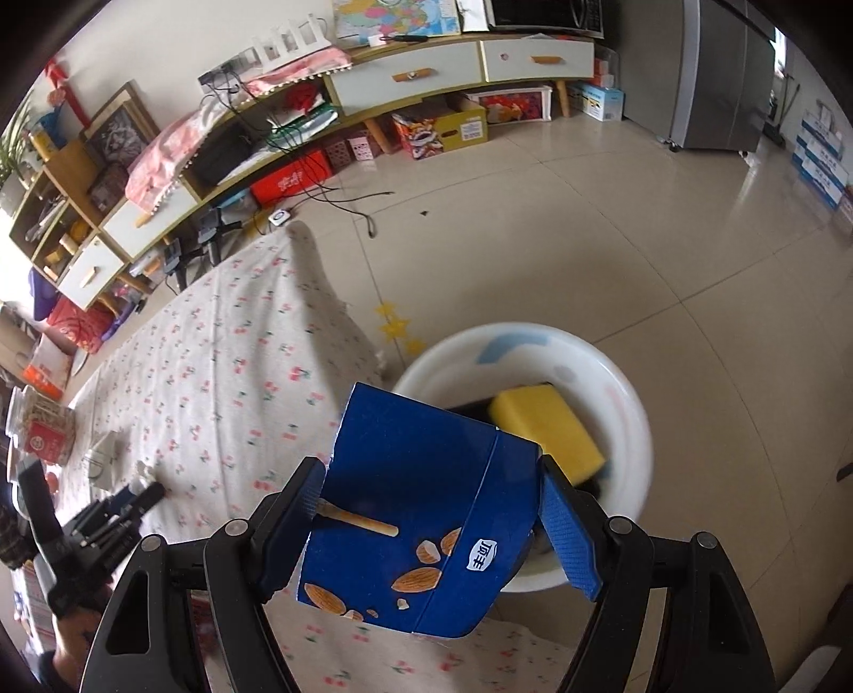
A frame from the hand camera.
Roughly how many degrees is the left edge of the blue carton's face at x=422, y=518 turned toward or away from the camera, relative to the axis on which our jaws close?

4° toward the camera

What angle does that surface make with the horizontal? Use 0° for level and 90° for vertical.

22°

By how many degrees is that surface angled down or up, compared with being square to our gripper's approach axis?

23° up

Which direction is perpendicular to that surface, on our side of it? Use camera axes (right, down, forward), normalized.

x=0.06, y=-0.22, z=-0.97

